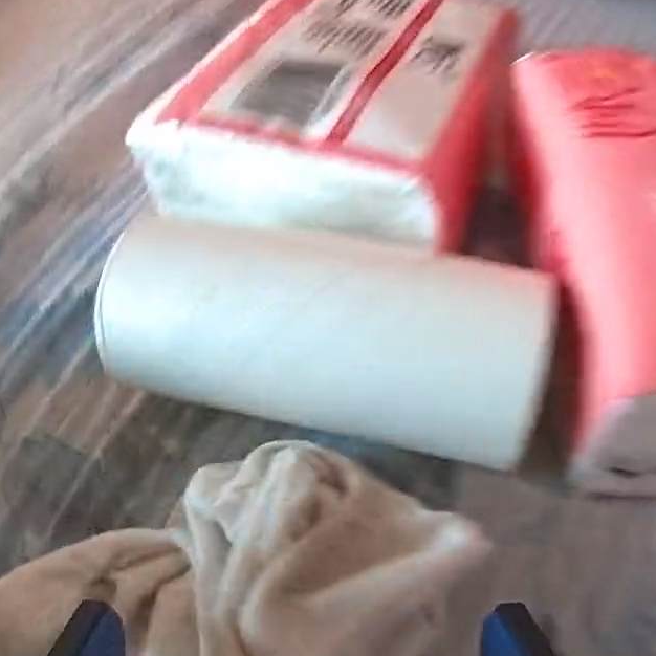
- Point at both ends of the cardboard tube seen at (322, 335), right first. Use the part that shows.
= (545, 383) and (97, 295)
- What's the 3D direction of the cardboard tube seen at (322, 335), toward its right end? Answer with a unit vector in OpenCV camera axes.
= x=0.97, y=0.19, z=-0.14
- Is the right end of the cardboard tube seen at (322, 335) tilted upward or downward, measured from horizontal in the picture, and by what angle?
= Down by 11°.
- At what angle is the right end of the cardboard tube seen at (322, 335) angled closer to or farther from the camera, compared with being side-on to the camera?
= Closer by 10°.
